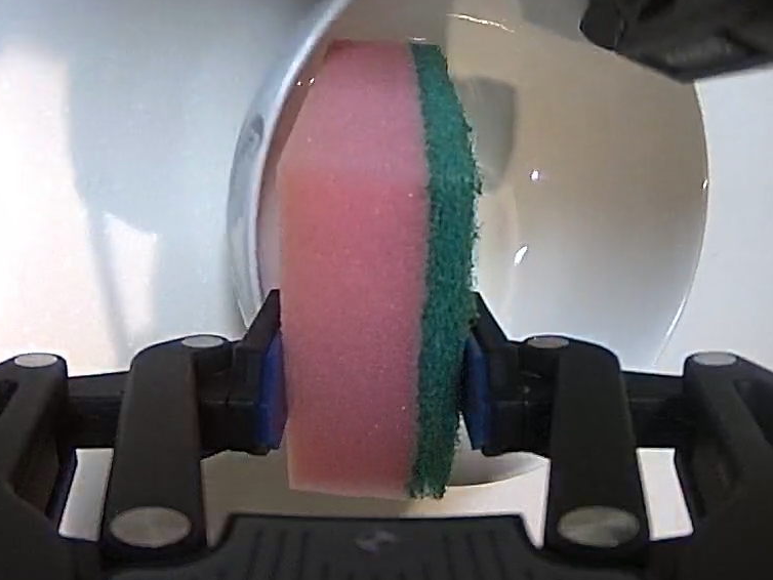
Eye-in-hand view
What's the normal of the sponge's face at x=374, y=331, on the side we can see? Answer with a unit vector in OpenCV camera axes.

[-0.07, 0.35, -0.93]

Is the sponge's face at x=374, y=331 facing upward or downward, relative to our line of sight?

downward

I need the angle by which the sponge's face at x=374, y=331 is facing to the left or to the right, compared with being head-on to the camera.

5° to the left

